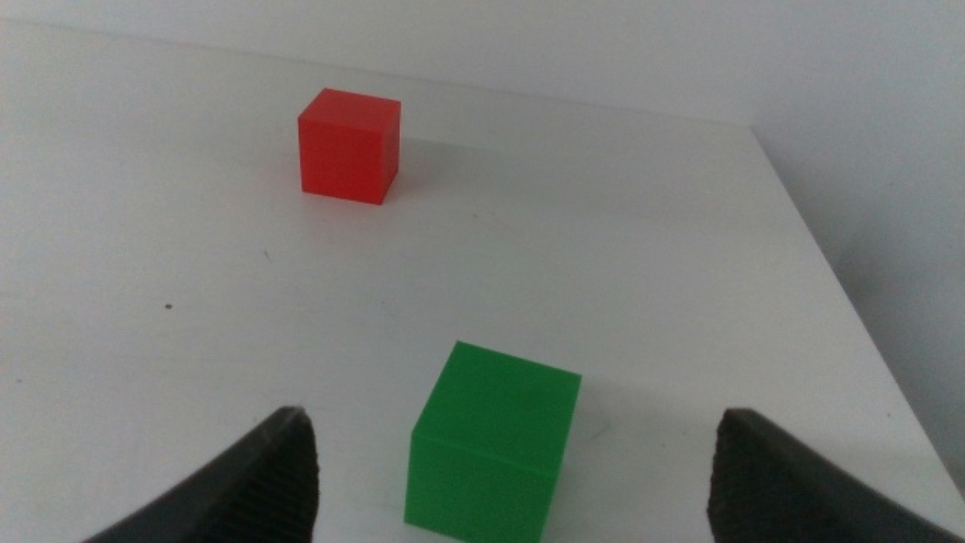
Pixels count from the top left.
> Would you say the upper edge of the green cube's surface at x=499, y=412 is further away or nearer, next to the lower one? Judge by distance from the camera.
Further away
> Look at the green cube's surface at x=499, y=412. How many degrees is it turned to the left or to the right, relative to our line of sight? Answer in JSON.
{"direction": "right", "degrees": 10}
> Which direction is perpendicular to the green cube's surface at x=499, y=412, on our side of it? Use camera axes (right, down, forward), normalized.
x=0.11, y=-0.78, z=-0.61
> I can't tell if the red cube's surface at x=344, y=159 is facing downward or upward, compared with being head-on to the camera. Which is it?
Down
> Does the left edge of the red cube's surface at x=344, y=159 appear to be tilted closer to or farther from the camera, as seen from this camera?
Farther
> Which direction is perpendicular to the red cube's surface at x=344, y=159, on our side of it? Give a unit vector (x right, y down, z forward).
x=-0.13, y=0.61, z=-0.78
